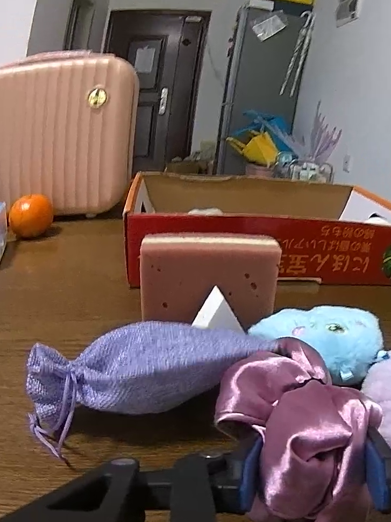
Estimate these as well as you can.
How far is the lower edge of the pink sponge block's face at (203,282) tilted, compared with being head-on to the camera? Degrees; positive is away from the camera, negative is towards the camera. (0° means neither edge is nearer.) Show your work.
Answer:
Normal (right, down, forward): [0.07, 0.33, -0.94]
Result: 22
